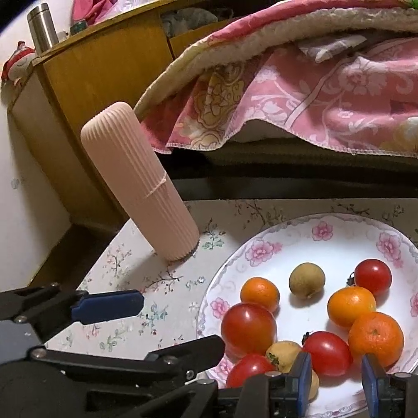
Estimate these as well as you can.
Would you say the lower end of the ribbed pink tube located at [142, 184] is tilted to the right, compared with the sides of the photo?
Yep
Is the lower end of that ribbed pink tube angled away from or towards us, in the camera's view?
Away from us
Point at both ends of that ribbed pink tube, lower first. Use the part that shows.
[187, 256] and [102, 110]
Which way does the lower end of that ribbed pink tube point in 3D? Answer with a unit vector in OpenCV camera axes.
(0.41, 0.75, 0.51)
